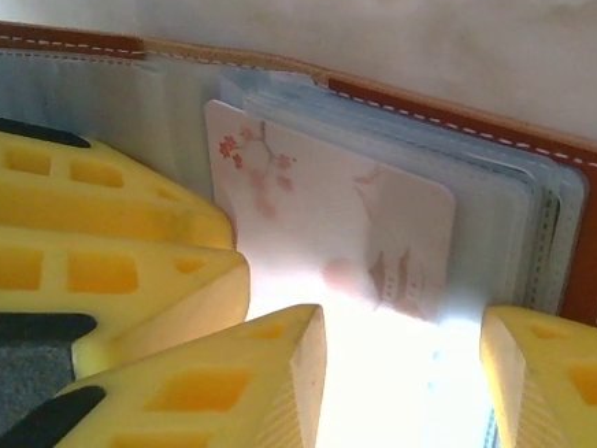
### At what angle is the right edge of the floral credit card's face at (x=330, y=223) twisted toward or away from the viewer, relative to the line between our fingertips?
Toward by 27°.

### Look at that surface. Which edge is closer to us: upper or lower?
Upper.

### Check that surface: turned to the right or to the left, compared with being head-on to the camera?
Left.

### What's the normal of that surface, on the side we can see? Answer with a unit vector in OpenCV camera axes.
x=-0.60, y=0.47, z=-0.65

